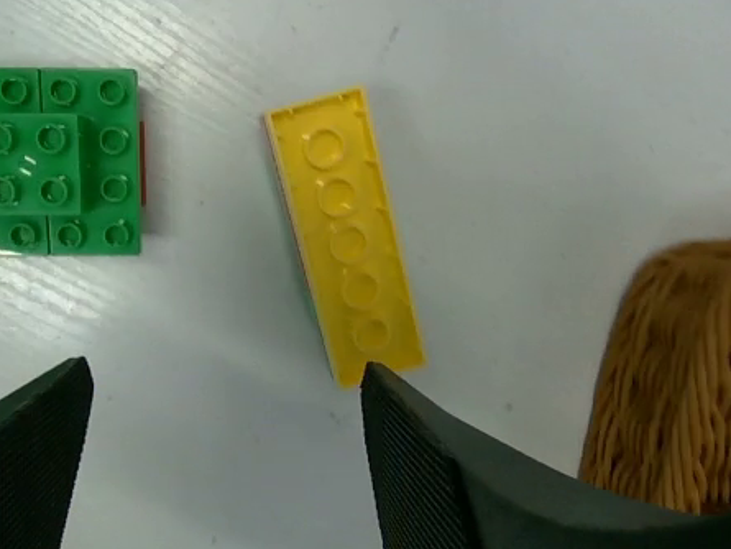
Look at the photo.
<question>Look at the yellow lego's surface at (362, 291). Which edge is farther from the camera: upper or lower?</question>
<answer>lower</answer>
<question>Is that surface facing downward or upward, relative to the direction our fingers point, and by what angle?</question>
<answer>up by 41°</answer>
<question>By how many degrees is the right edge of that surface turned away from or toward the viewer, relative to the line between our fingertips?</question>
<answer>away by 3°</answer>
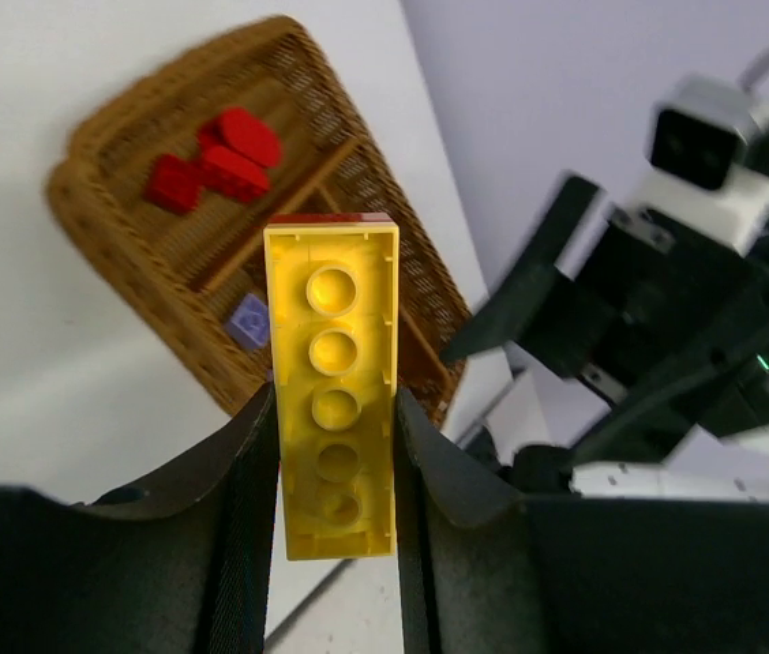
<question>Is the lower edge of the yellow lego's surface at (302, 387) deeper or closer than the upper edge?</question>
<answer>deeper</answer>
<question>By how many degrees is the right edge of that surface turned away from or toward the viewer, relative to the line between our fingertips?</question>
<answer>away by 4°</answer>
